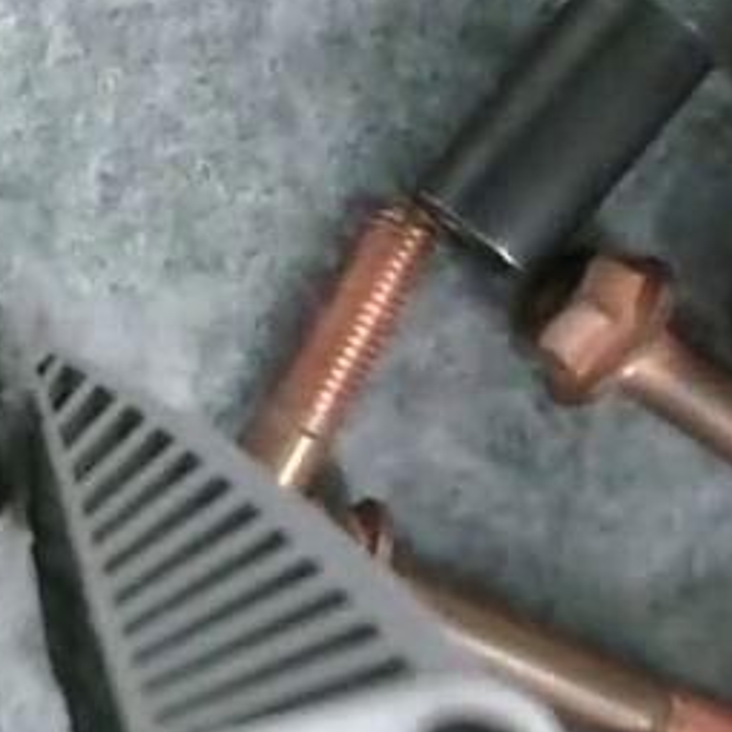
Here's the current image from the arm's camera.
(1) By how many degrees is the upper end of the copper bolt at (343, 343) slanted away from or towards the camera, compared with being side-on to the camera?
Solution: 3° away
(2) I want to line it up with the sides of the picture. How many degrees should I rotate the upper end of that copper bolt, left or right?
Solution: turn it 29° left
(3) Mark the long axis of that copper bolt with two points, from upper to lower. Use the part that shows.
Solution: (415, 211) and (271, 476)
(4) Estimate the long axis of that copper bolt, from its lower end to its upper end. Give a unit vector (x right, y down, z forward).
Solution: (0.48, -0.88, 0.04)
